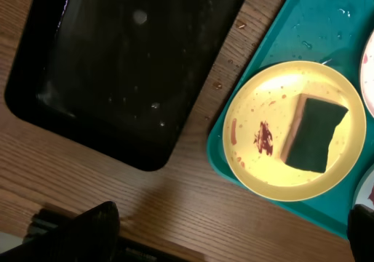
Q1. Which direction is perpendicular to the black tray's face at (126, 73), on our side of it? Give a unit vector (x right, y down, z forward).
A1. [-0.11, 0.24, -0.96]

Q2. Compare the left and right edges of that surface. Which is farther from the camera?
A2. Left.

